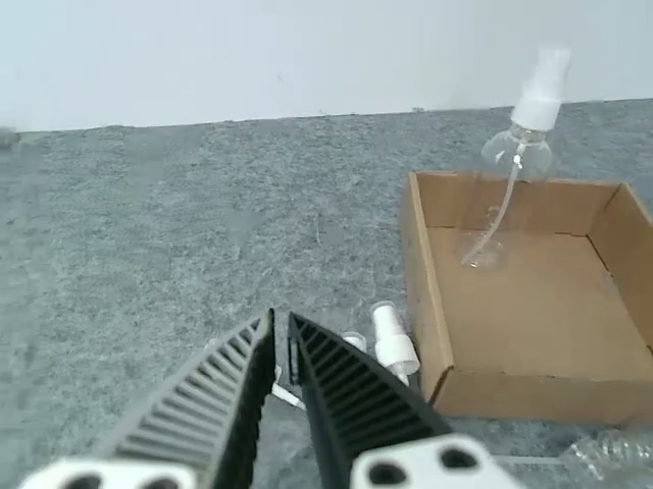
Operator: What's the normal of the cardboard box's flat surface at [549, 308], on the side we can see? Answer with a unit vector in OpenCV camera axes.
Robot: x=0.03, y=-0.71, z=-0.71
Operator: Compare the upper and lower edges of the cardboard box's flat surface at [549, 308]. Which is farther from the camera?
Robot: upper
